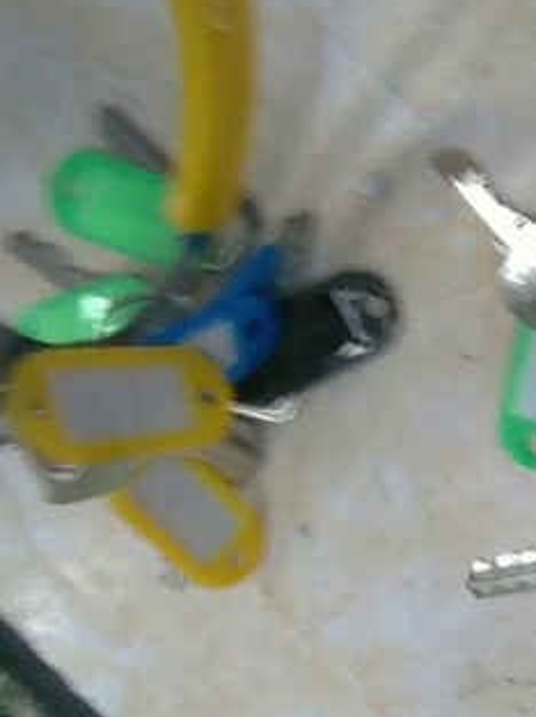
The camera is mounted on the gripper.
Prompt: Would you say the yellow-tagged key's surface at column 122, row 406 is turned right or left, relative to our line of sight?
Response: right

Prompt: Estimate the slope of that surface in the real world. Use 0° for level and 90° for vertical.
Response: 83°

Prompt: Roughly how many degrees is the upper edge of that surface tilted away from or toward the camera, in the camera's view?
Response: toward by 3°

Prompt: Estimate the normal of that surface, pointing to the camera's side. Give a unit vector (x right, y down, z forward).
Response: [0.75, 0.01, -0.66]

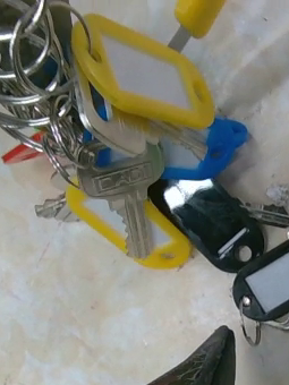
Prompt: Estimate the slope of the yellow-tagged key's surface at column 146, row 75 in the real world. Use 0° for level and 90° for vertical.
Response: 67°

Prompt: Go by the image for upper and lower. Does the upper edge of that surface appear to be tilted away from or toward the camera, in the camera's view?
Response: away

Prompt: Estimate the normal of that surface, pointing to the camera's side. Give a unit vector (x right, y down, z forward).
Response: [0.62, -0.42, -0.67]

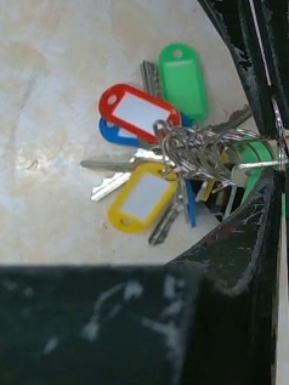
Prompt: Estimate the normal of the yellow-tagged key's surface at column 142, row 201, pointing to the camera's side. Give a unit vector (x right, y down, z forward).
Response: [0.03, 0.03, -1.00]

